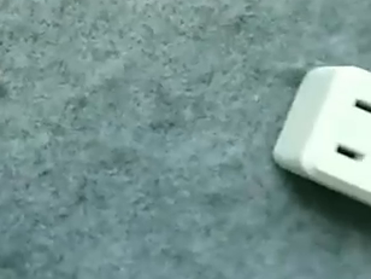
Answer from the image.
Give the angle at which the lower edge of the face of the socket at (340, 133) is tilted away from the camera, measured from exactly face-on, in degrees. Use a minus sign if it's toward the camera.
2
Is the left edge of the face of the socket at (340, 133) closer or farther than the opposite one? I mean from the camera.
Closer
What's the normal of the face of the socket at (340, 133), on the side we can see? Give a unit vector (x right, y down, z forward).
(0.17, 0.05, -0.98)
